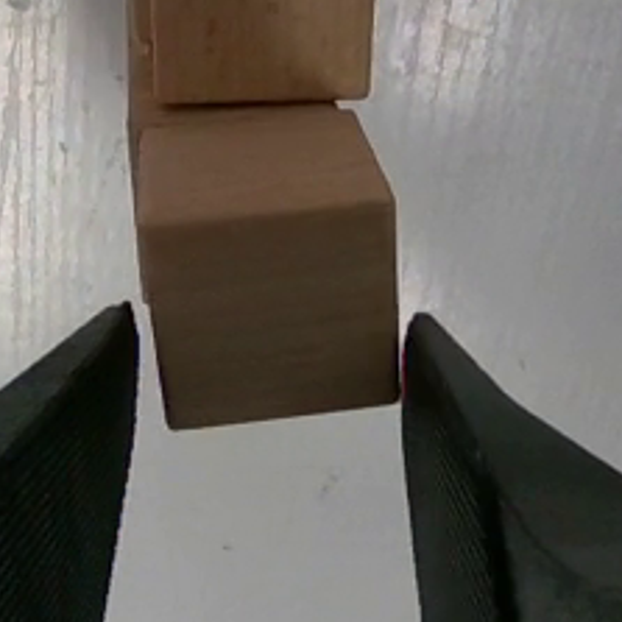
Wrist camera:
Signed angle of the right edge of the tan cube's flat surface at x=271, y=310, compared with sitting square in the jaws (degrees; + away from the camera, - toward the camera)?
7

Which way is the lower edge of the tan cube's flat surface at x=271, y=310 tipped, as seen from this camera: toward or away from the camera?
Away from the camera

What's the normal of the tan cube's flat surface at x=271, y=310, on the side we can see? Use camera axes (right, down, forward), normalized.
x=0.11, y=0.51, z=-0.85

